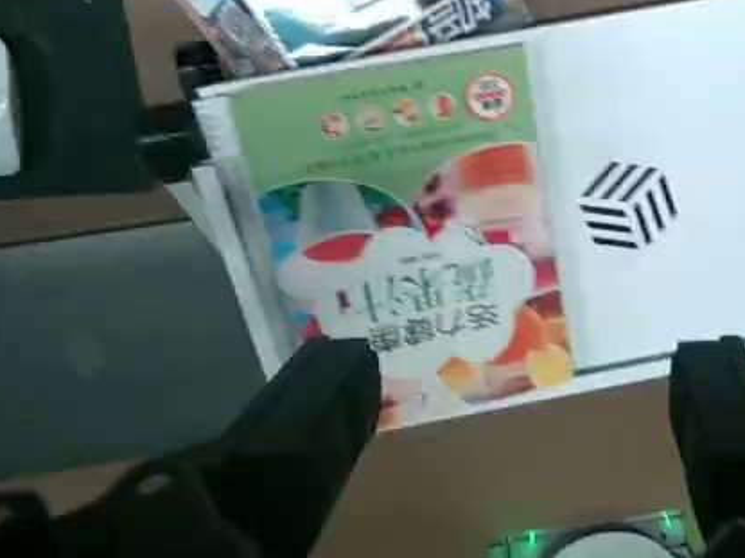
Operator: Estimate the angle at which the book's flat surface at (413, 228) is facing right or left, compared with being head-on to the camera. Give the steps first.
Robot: Normal (right, down, forward): (-0.14, 0.47, -0.87)
Result: left by 6°
